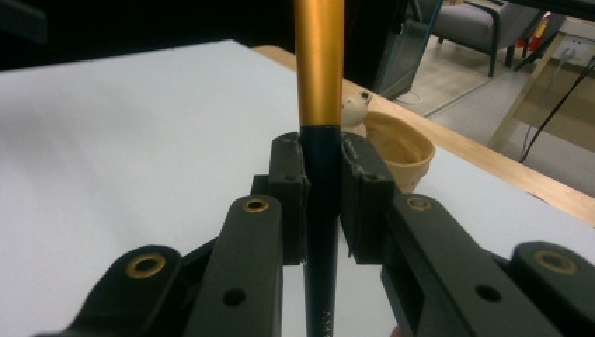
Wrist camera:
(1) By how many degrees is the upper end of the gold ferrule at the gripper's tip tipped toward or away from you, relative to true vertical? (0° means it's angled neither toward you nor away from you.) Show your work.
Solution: Ends: upper [319, 0]; lower [320, 125]
Axis, lower to upper (right, down, forward): [-0.03, -0.95, -0.31]
Up: [0.13, -0.77, -0.63]
Result: Away by 21°
